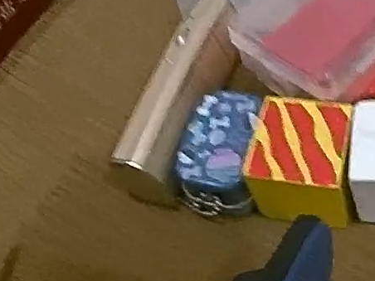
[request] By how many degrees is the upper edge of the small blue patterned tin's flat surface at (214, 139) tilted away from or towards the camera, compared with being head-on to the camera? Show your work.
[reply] Normal (right, down, forward): x=-0.45, y=-0.50, z=-0.74
Result: Away from the camera by 33°.
